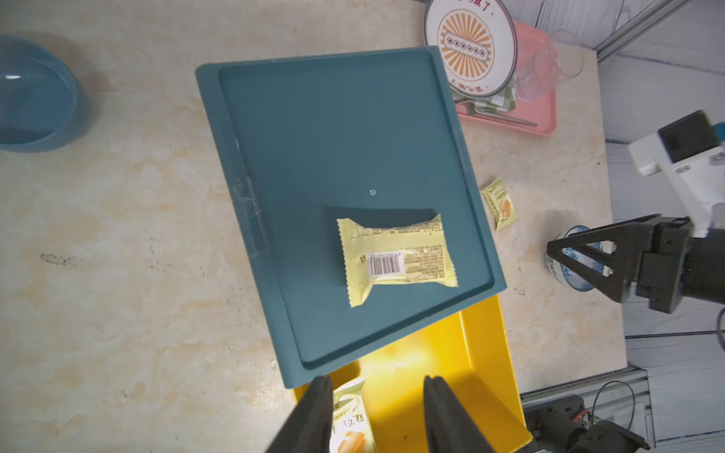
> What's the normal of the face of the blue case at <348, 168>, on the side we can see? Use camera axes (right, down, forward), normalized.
(0.25, -0.11, -0.96)
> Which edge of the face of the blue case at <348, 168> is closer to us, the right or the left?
left
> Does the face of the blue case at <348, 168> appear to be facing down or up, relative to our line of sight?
up
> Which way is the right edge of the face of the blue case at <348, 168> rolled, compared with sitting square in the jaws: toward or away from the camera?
away
